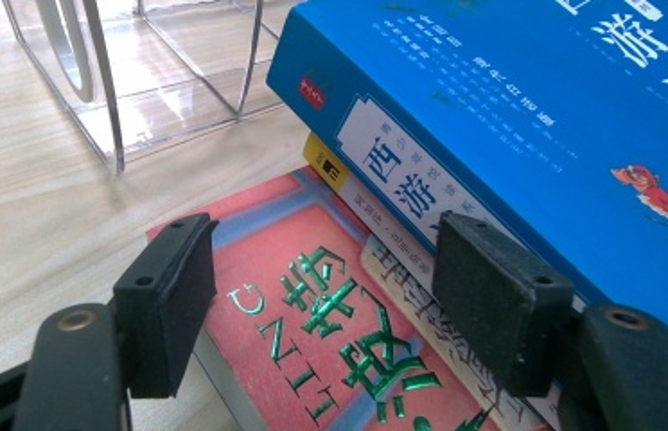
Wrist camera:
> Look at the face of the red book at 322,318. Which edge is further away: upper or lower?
upper
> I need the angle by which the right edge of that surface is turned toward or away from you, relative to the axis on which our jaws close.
away by 17°
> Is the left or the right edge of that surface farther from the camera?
right
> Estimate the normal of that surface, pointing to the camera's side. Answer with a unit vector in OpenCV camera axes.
x=0.38, y=-0.56, z=-0.74
